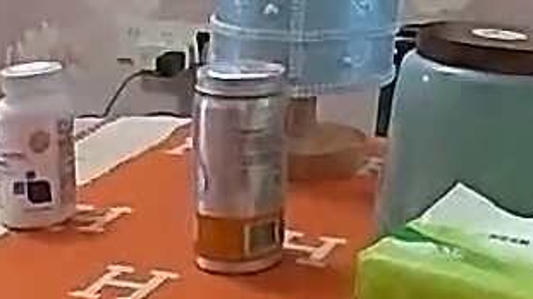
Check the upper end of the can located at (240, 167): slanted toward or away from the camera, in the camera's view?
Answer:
Toward.
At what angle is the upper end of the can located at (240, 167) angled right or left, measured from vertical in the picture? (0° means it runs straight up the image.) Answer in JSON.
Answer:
{"direction": "left", "degrees": 2}
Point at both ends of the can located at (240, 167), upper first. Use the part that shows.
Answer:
(237, 62) and (245, 272)
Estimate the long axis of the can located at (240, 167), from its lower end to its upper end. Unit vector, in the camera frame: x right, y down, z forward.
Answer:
[-0.04, -0.98, -0.20]
